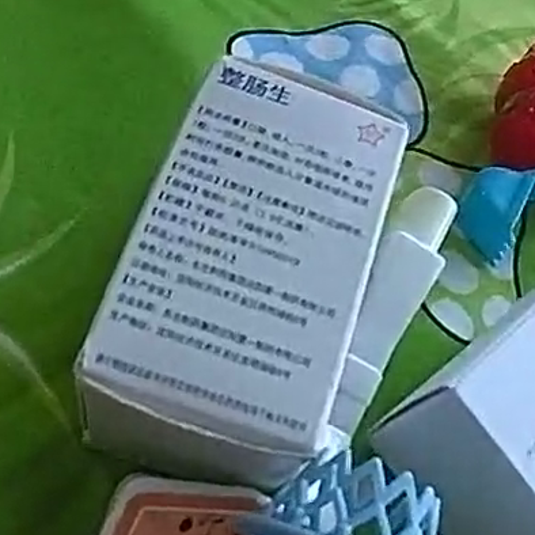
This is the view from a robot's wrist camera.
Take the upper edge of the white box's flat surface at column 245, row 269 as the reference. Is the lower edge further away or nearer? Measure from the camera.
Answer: Nearer.
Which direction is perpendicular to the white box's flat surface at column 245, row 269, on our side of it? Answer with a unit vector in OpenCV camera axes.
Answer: (0.20, -0.40, -0.89)
